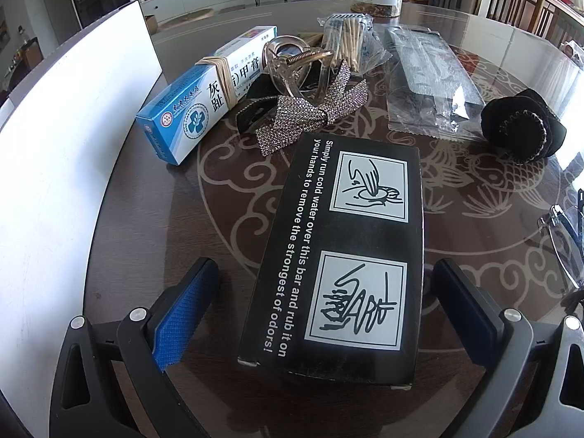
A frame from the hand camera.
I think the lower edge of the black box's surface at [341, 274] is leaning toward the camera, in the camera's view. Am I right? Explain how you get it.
Normal (right, down, forward): [-0.11, -0.46, -0.88]
Result: Yes.

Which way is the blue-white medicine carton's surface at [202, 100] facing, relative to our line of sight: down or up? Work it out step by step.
Normal (right, down, forward): [0.90, 0.33, -0.30]
Result: Down.

